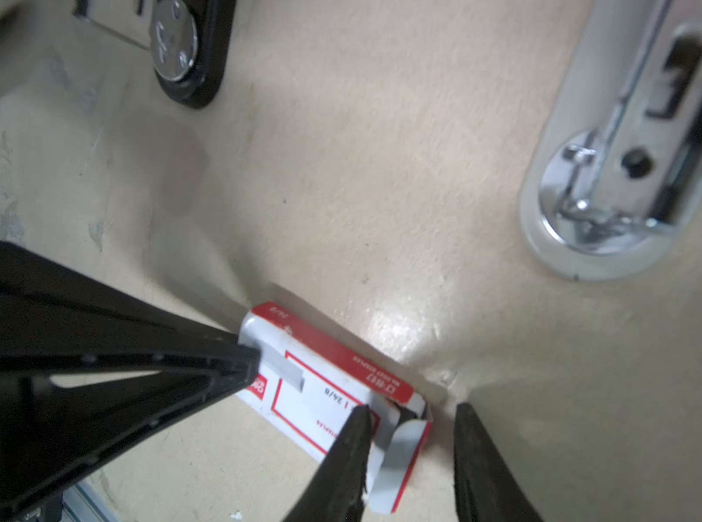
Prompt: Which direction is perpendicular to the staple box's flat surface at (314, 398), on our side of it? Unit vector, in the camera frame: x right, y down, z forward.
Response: (-0.55, 0.13, -0.82)

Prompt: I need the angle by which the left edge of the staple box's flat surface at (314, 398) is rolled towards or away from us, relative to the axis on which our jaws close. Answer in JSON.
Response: {"direction": "away", "degrees": 22}

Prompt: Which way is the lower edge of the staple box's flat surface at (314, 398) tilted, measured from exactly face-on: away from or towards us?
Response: Away.

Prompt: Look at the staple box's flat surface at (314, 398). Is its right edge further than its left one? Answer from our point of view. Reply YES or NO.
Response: NO

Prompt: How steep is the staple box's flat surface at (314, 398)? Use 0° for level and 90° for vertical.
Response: 1 degree.

